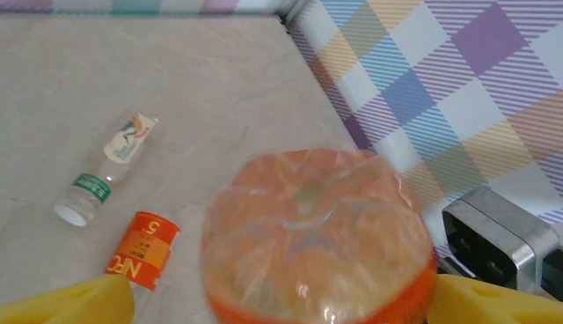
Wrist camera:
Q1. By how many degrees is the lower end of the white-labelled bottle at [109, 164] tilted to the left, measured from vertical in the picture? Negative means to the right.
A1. 35

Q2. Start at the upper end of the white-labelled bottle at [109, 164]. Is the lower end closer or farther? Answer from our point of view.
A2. Closer.

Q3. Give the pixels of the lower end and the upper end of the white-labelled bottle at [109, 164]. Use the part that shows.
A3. [68, 222] and [147, 111]

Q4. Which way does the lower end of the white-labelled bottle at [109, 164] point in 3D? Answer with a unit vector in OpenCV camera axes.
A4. x=-0.26, y=0.76, z=-0.59

